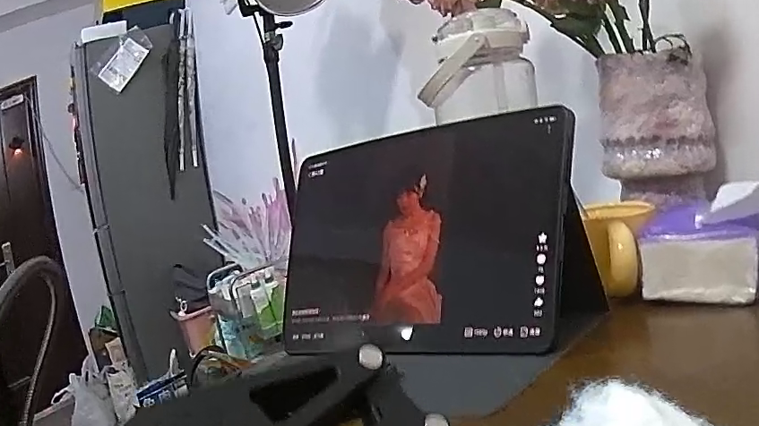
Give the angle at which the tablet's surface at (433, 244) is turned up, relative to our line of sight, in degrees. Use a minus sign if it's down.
15

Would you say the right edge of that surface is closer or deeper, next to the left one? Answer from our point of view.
closer

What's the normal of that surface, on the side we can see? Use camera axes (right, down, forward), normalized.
x=-0.66, y=-0.24, z=-0.71

